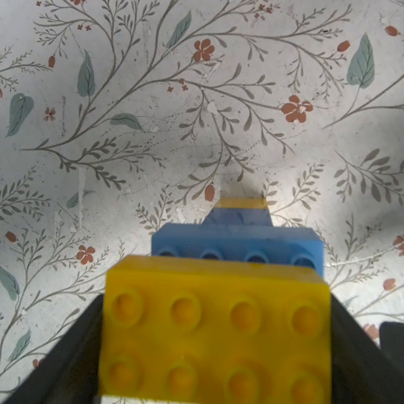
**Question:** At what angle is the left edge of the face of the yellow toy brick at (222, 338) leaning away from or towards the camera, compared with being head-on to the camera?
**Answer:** away by 2°

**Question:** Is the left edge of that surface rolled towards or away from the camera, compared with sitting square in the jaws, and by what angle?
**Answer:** away by 3°

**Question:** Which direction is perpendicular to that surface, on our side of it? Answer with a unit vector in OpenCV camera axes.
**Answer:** (-0.09, 0.06, -0.99)

